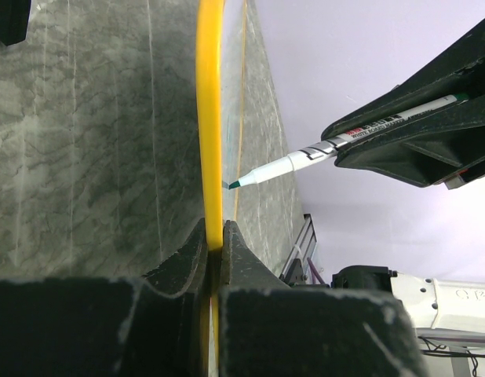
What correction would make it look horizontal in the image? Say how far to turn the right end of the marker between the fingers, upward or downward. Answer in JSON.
{"turn": "down", "degrees": 23}
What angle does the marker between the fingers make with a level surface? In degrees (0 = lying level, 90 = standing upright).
64 degrees
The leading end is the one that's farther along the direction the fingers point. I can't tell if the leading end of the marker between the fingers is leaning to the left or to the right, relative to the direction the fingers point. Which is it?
Right
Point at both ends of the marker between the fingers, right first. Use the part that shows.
(465, 90) and (229, 188)
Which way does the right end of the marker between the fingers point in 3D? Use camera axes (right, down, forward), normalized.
[0.92, -0.39, -0.01]
